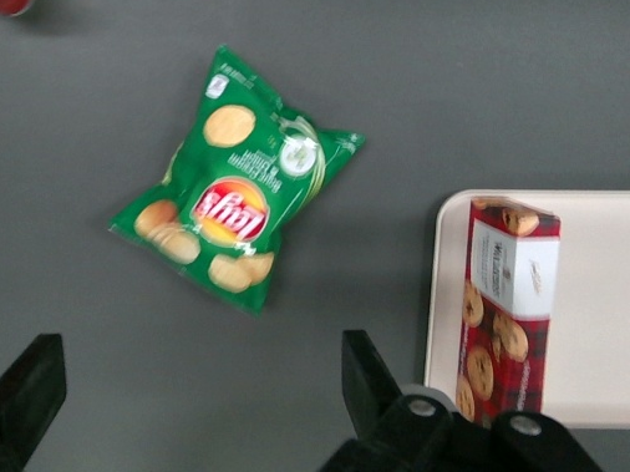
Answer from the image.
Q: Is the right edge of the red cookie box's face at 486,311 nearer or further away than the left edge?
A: Nearer.
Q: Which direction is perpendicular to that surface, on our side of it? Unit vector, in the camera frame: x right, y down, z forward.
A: x=-0.97, y=0.05, z=-0.22
